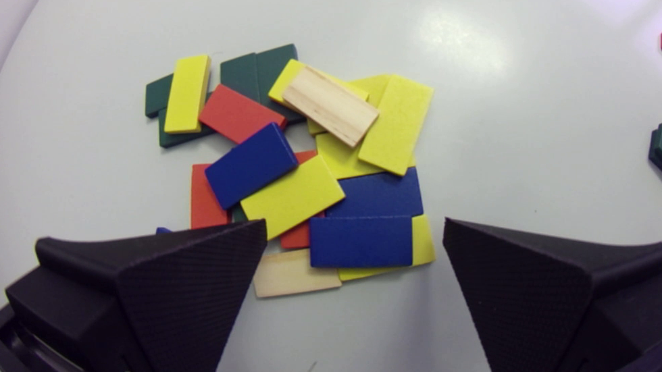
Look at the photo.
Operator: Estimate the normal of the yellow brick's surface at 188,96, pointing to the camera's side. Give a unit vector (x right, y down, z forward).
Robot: x=-0.12, y=-0.08, z=-0.99
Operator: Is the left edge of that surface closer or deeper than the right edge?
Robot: deeper
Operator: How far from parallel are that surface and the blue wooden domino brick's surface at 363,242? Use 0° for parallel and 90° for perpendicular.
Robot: 2°
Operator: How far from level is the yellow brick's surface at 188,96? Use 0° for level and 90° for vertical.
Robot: 1°
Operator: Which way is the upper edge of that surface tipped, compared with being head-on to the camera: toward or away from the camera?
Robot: away
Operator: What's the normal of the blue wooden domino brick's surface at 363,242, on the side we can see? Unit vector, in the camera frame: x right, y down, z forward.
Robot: x=-0.10, y=-0.10, z=-0.99
